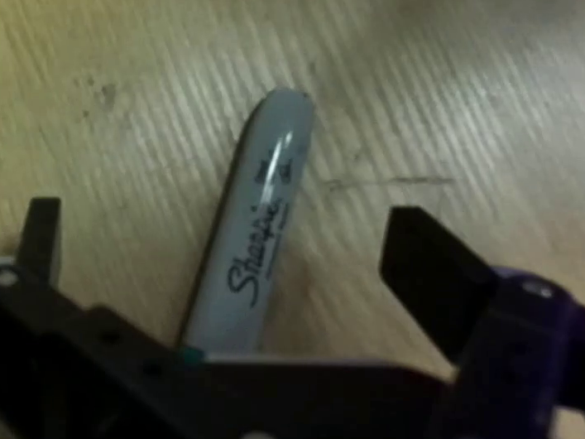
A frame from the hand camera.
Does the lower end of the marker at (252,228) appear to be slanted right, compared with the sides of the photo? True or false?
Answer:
false
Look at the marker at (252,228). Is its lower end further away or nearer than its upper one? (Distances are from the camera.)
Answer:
nearer
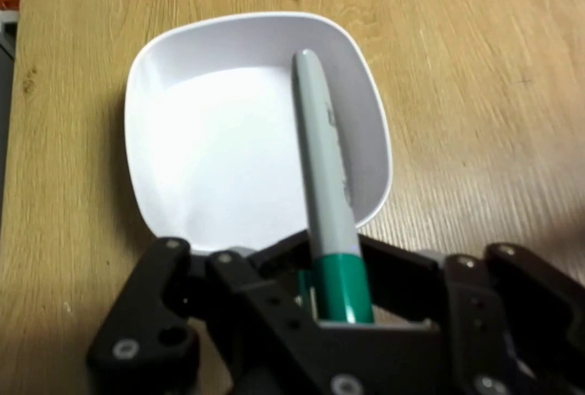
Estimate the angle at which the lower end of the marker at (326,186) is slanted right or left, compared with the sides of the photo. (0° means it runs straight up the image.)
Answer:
right by 8°
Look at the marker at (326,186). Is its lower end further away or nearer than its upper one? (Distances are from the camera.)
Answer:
nearer
